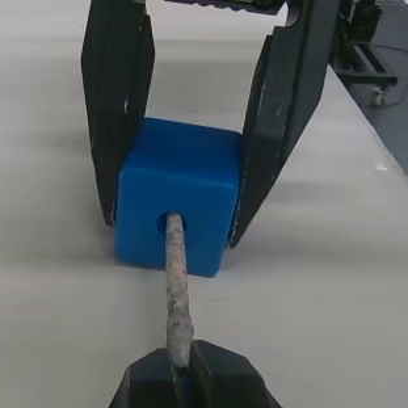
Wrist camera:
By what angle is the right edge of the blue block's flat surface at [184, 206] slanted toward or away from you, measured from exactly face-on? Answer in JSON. {"direction": "toward", "degrees": 7}
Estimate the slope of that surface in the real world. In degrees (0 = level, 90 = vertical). 85°
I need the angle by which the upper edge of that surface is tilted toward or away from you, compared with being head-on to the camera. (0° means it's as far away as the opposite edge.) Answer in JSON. {"direction": "toward", "degrees": 27}
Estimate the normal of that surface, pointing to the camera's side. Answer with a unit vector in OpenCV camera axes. [-0.08, 0.44, -0.89]
